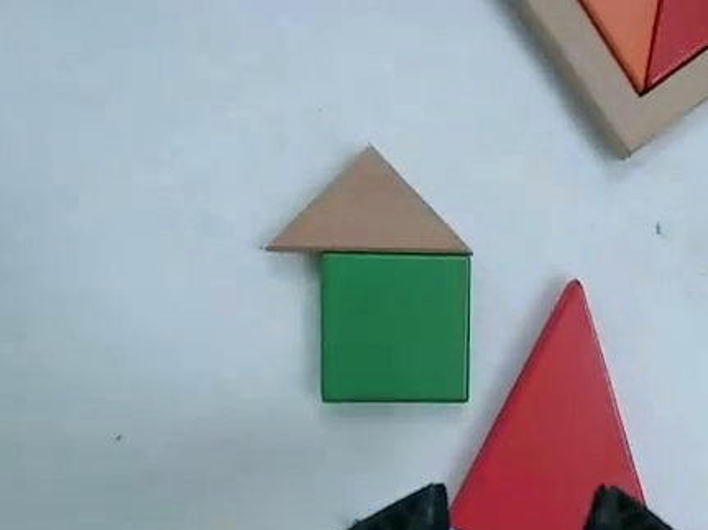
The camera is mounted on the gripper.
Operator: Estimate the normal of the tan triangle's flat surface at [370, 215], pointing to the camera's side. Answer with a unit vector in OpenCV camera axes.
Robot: [-0.09, -0.21, -0.97]
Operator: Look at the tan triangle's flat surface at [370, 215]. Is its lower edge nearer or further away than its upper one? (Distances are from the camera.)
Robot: nearer
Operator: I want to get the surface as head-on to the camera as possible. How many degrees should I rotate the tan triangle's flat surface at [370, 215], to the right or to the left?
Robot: turn it 4° right
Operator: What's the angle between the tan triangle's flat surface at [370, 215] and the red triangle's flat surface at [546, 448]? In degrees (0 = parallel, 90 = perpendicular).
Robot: 9°
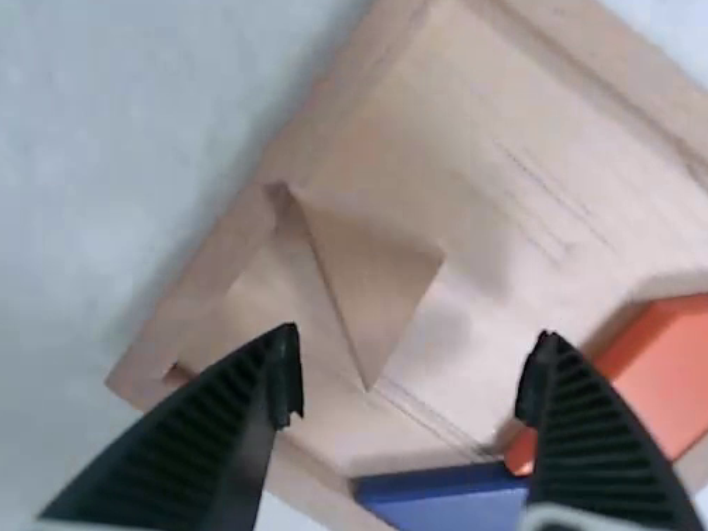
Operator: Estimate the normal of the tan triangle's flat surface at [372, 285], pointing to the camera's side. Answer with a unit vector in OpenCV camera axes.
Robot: [0.00, 0.26, -0.97]
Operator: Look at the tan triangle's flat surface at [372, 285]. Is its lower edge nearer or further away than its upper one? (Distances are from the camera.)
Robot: further away
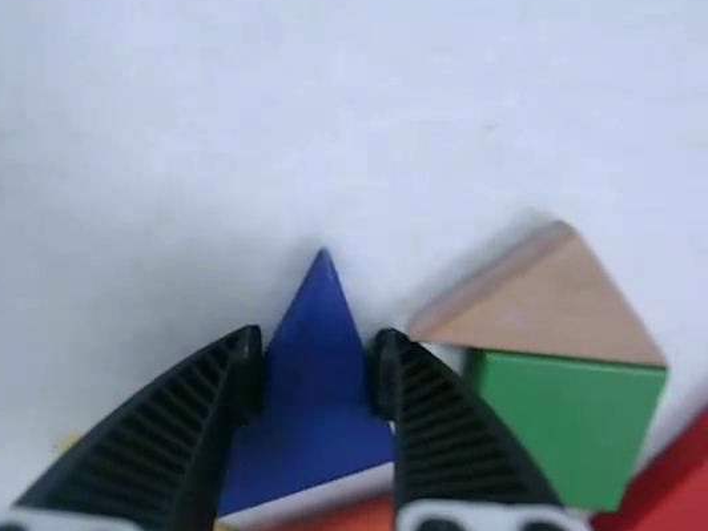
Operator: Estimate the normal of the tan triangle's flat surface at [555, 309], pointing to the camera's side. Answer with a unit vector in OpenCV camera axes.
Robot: [0.01, 0.40, -0.92]
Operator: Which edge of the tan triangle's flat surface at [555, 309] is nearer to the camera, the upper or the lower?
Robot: upper
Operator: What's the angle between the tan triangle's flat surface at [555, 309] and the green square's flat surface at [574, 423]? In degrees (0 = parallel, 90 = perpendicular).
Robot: 1°
